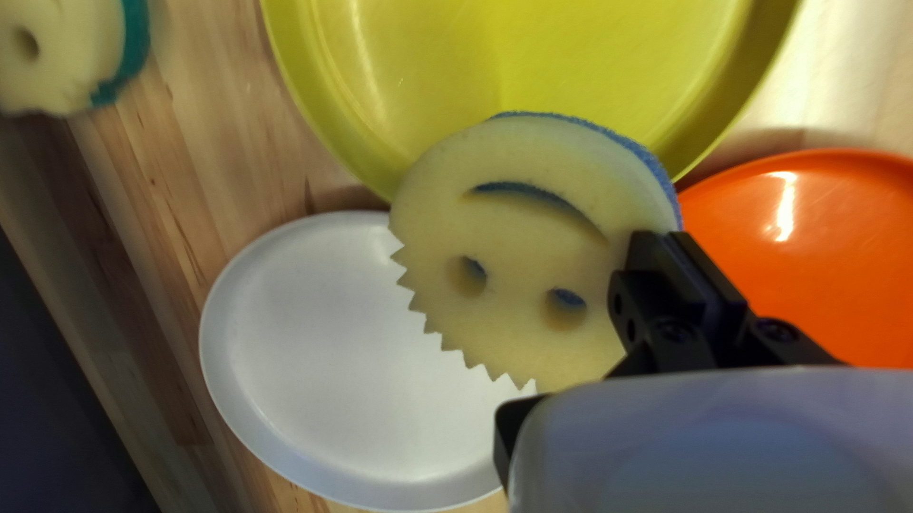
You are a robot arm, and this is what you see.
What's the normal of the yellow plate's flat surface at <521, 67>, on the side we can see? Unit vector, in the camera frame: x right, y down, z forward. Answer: (-0.09, 0.42, -0.90)
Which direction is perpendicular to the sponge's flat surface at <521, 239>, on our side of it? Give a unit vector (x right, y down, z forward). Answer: (-0.33, 0.45, -0.83)
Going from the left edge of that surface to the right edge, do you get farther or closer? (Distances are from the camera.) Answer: Closer.
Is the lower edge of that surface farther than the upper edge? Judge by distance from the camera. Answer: Yes.
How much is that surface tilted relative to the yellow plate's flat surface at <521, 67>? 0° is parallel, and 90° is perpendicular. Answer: 15°.
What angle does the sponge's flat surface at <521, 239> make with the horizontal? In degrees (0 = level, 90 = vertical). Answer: 14°.
